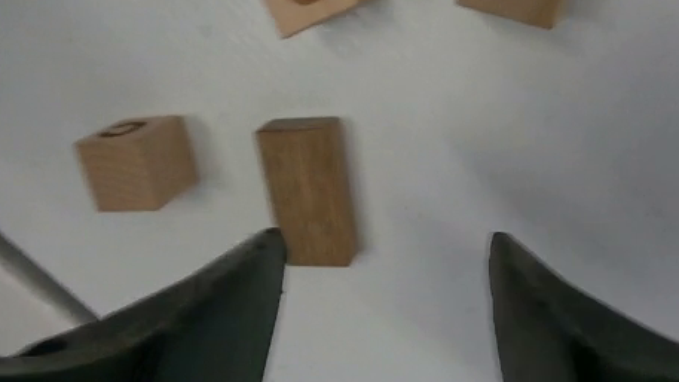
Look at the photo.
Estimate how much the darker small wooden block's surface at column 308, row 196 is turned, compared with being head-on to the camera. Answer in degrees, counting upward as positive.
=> -27
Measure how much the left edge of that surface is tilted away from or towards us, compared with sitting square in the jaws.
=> away from us by 11°
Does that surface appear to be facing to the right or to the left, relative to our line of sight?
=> to the left
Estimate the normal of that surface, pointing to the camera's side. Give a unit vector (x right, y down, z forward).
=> x=-0.31, y=0.42, z=-0.86
